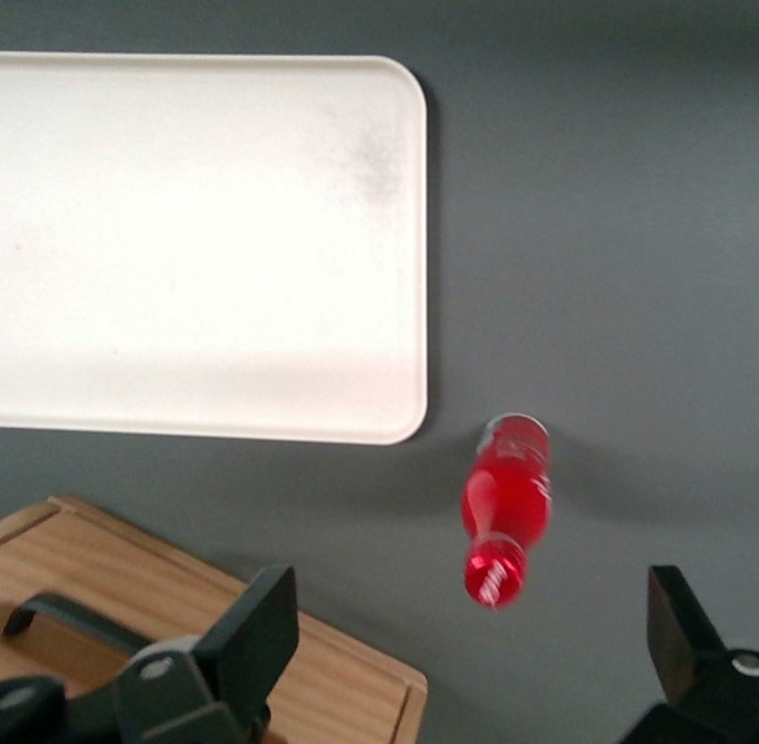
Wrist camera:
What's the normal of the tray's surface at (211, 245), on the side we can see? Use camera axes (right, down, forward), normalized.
(-0.25, 0.17, -0.95)
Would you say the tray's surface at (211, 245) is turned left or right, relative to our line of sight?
Left.
